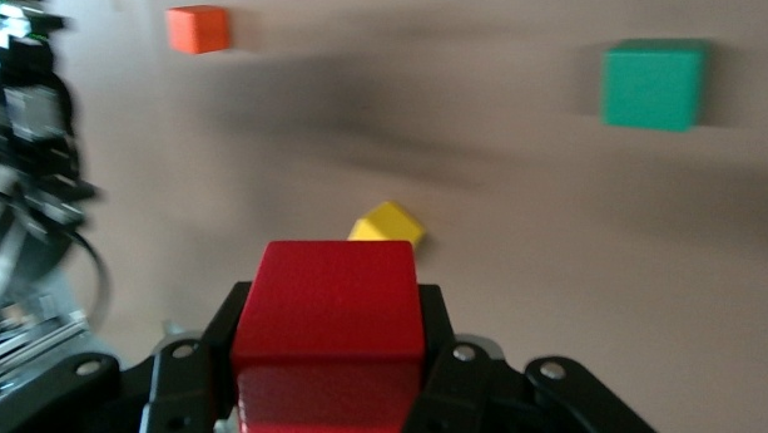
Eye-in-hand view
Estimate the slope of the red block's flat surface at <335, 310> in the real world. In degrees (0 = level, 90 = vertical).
88°
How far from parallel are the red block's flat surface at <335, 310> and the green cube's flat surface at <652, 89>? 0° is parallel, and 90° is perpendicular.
88°
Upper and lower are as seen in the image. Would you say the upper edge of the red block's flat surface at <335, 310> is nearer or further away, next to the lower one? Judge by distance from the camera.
further away
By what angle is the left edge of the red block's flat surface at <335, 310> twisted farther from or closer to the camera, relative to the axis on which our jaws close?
0°
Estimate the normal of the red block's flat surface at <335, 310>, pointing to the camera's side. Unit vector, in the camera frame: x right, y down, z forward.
x=0.01, y=-0.84, z=-0.54
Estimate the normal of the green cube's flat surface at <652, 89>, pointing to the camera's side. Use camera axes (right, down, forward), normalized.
x=-0.59, y=0.40, z=-0.70
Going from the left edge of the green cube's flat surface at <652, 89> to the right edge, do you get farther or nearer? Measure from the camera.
nearer
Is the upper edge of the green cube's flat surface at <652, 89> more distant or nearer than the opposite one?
nearer
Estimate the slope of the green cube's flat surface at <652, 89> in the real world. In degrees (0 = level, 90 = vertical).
0°
